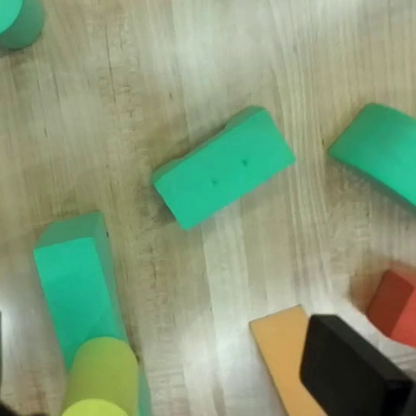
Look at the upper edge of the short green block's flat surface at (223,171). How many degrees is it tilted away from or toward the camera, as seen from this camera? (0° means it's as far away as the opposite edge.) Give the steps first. Normal (right, down, forward): [0.10, 0.19, -0.98]
Result: Toward the camera by 8°
